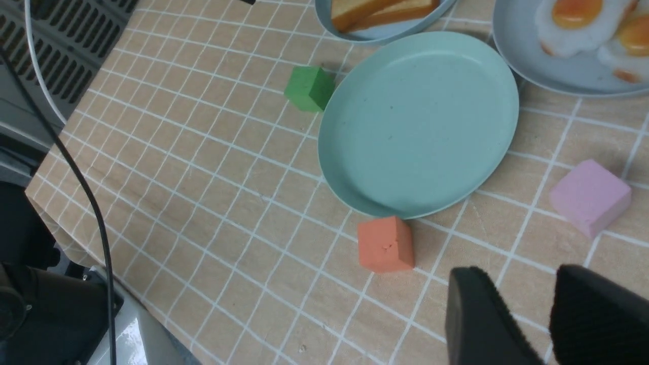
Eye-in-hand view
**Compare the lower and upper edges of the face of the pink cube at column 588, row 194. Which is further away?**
Upper

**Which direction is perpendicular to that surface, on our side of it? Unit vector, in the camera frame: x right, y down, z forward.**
x=-0.51, y=-0.38, z=-0.78

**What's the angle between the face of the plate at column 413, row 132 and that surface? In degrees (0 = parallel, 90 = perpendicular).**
1 degree

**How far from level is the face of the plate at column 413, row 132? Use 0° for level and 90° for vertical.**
1 degree

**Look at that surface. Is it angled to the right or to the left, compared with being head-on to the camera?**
Left

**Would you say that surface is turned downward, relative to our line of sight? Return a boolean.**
False

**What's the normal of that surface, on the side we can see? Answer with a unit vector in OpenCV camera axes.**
x=-0.50, y=-0.36, z=-0.79

